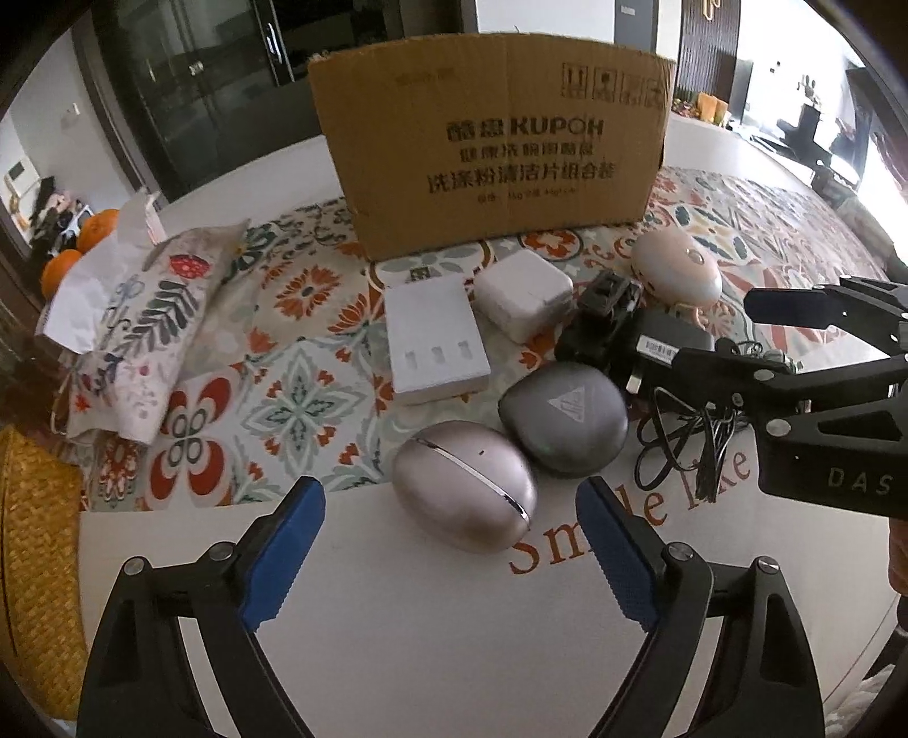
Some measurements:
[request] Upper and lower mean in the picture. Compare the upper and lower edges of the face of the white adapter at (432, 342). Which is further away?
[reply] upper
